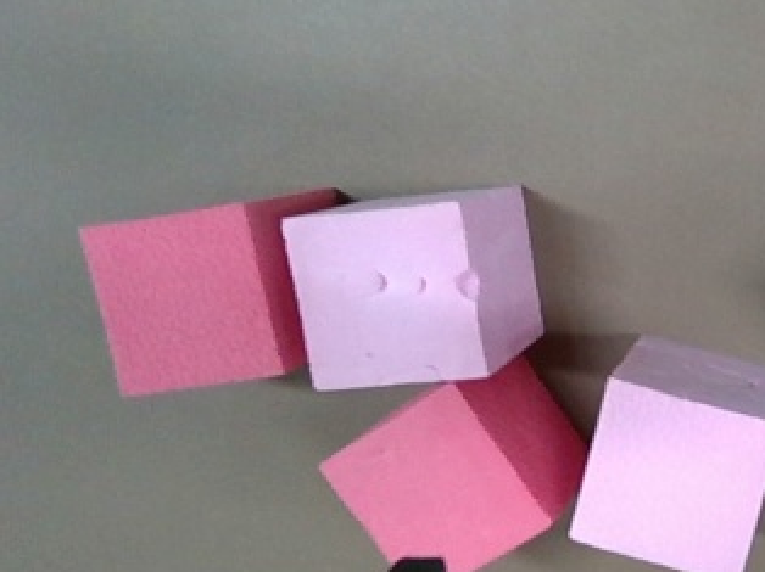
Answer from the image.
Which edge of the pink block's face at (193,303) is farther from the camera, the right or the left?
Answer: Left.
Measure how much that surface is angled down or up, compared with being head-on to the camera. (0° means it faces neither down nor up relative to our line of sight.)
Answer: 14 degrees down.
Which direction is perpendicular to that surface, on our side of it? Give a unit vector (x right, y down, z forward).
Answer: (-0.44, 0.18, -0.88)
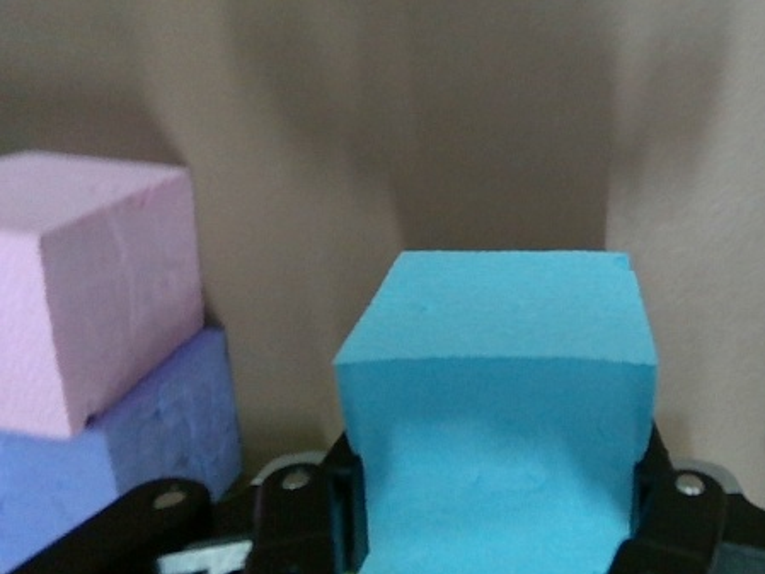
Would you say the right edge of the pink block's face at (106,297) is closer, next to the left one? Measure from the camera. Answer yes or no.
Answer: No.
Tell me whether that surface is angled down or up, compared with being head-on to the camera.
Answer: Down.
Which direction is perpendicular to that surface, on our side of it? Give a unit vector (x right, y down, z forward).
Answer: (0.95, 0.13, -0.30)
